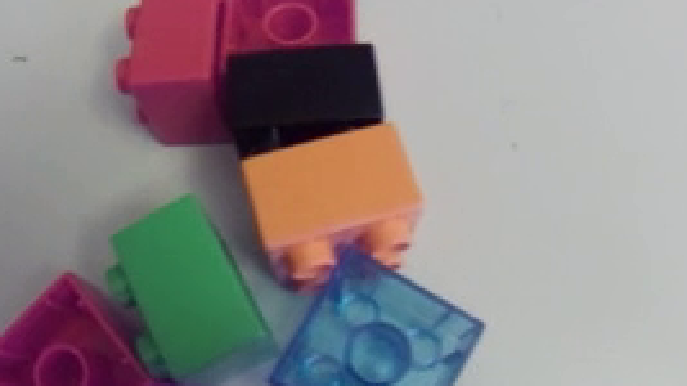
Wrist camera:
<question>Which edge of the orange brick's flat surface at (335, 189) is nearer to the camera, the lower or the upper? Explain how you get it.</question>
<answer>Normal (right, down, forward): x=0.02, y=-0.37, z=-0.93
Result: The lower edge.</answer>
